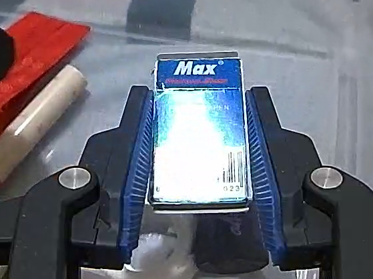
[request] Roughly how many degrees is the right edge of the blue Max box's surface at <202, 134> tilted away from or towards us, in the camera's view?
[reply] 2 degrees away.
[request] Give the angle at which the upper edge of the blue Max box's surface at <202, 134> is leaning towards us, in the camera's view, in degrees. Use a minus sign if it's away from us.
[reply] -23
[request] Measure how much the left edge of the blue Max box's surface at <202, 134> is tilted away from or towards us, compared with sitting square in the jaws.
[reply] 0 degrees.
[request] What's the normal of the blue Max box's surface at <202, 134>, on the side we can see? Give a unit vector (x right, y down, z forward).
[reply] (0.00, -0.38, -0.92)
